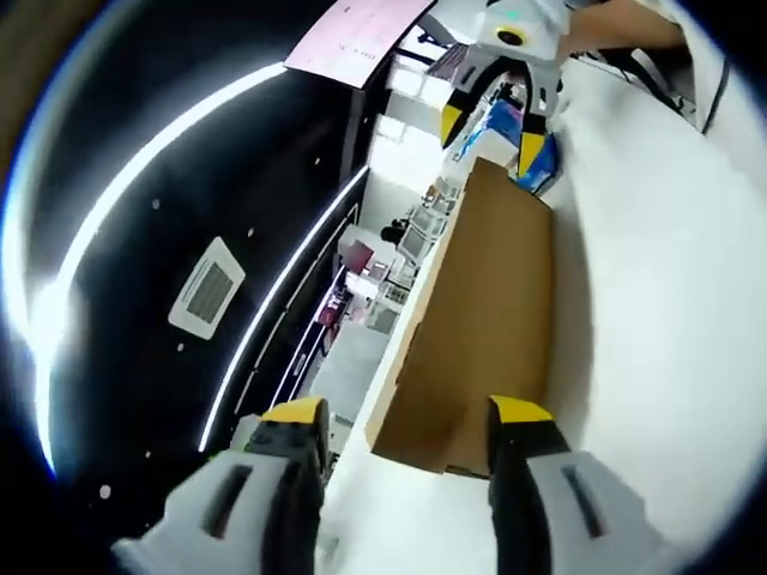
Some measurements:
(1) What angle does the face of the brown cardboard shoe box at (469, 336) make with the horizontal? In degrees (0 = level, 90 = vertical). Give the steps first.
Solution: Normal (right, down, forward): [0.28, -0.37, -0.88]
Up: [-0.90, -0.44, -0.01]
Result: 86°.
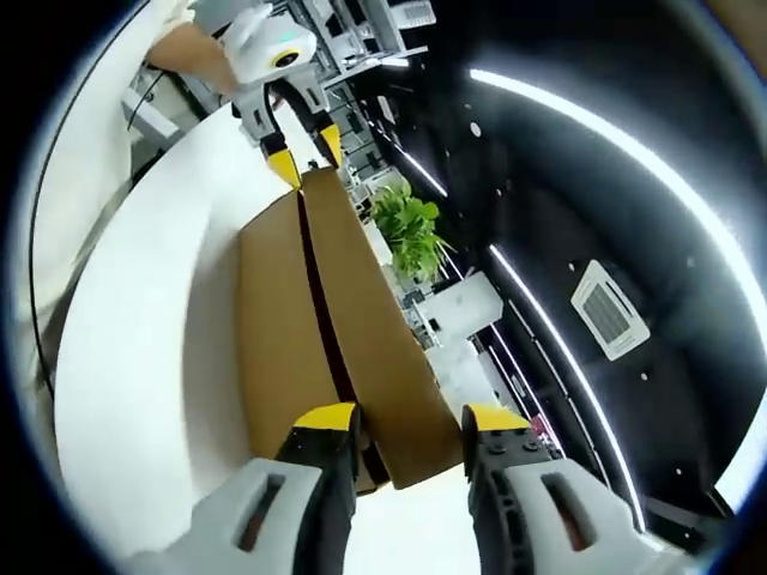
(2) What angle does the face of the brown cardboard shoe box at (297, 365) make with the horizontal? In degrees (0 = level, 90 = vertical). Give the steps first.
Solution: Normal (right, down, forward): [-0.44, -0.42, -0.79]
Up: [0.86, -0.48, -0.15]
Result: 87°.
